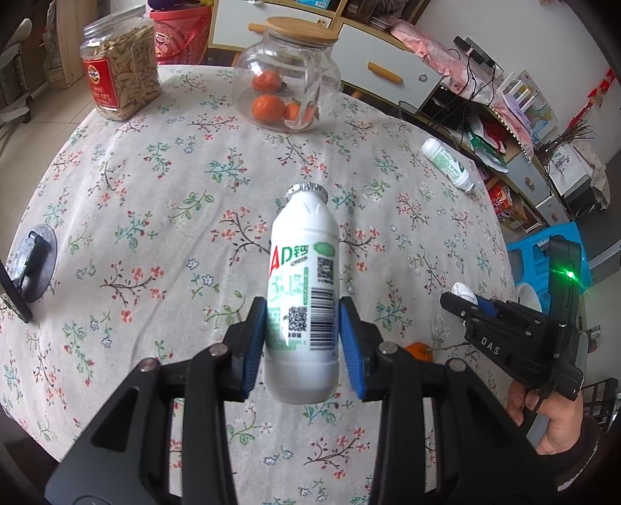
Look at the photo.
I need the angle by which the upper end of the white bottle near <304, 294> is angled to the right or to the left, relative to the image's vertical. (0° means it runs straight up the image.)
right by 1°
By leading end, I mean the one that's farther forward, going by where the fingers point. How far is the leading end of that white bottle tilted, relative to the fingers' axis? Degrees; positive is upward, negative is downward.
53
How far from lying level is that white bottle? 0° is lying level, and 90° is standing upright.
3°
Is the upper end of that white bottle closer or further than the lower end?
further
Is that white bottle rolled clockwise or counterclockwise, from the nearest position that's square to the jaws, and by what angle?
CW by 1°
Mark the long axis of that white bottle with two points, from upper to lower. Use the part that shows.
<305, 182> and <301, 404>
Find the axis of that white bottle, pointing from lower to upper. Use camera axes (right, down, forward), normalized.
x=0.01, y=-0.94, z=0.34
